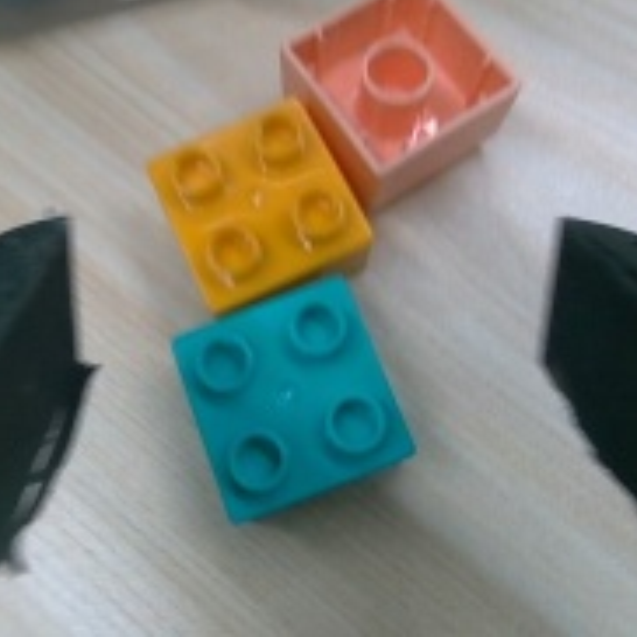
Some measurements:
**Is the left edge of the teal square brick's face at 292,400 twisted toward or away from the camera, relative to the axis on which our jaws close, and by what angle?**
3° away from the camera

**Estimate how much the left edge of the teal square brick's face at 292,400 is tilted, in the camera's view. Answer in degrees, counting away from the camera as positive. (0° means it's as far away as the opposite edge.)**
-1

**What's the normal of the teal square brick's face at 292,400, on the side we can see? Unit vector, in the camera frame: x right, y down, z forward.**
(0.05, -0.18, -0.98)

